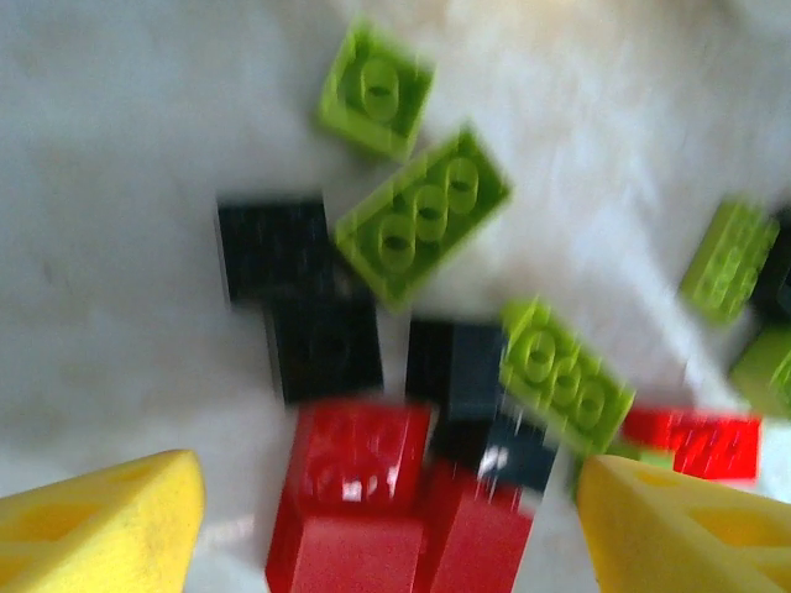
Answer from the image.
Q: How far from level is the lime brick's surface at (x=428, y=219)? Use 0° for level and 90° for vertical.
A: 1°
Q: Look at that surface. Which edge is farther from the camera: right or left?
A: the right edge
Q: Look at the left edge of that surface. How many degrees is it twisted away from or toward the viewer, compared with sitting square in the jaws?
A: 22° toward the viewer
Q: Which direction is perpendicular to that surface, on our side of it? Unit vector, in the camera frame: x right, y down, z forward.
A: x=0.38, y=-0.03, z=-0.92
